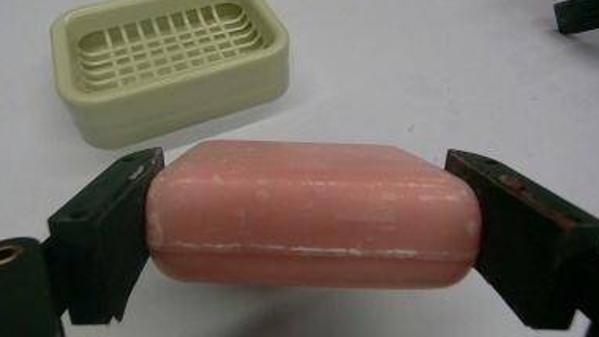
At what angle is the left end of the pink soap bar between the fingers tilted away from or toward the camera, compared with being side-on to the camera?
toward the camera by 6 degrees
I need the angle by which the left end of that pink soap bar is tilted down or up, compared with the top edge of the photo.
up by 2 degrees
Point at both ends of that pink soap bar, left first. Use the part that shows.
<146, 216> and <481, 229>
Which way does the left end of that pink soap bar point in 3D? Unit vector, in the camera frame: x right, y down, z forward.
(-1.00, -0.03, -0.06)
